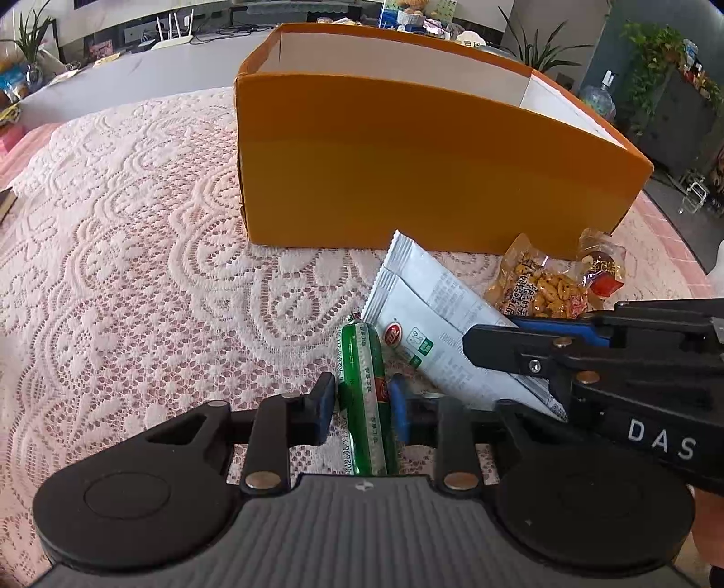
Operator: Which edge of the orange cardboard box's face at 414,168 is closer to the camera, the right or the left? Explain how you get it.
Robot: Normal (right, down, forward): x=0.11, y=0.80, z=-0.59
Result: Left
